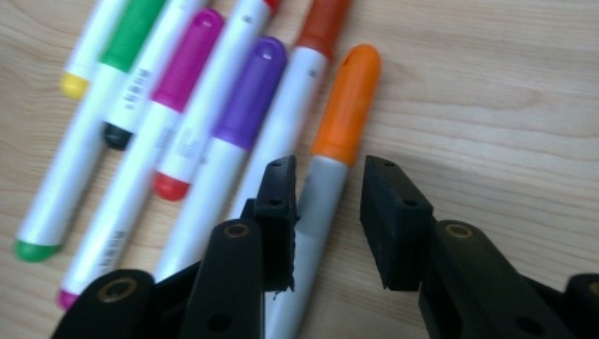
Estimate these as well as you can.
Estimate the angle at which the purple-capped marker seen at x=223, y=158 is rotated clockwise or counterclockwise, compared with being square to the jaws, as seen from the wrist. 24 deg clockwise
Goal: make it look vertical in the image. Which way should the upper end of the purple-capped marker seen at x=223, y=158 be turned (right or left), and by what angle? turn it 24 deg left
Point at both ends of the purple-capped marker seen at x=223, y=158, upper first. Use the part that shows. x=275, y=39 and x=168, y=283
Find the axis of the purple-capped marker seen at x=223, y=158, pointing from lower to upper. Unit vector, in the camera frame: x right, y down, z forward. (0.39, -0.92, 0.06)
